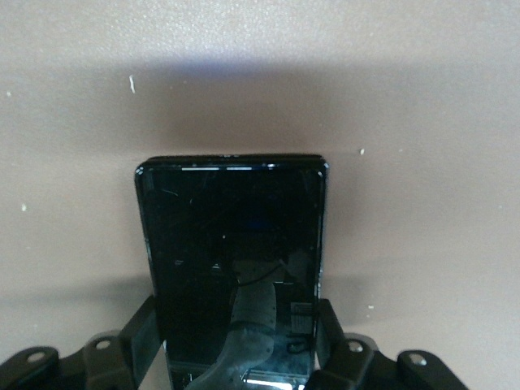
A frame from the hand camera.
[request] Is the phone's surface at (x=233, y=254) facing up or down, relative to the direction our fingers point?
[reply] Down.
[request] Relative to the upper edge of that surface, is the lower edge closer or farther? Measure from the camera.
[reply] Farther.
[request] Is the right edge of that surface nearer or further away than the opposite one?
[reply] Nearer.
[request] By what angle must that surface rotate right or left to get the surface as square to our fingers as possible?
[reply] Turn it right by 5°.
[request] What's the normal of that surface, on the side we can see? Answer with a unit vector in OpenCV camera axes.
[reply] (-0.07, 0.33, -0.94)
